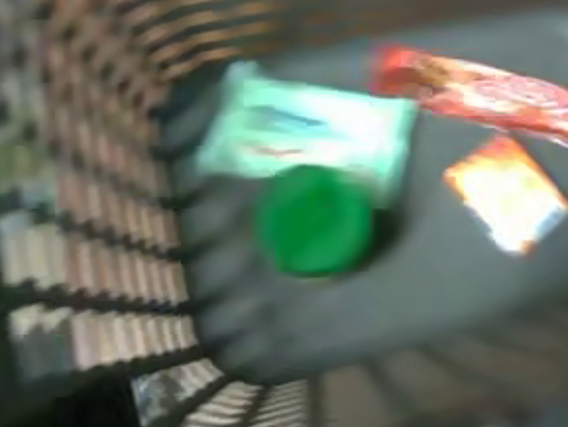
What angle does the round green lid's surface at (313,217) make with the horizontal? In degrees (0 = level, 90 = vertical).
3°
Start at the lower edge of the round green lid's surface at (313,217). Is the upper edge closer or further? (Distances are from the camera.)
further
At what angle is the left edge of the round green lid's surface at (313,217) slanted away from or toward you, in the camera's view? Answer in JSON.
{"direction": "away", "degrees": 2}
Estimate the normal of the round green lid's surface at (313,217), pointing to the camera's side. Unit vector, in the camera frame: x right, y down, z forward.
(-0.07, -0.22, -0.97)
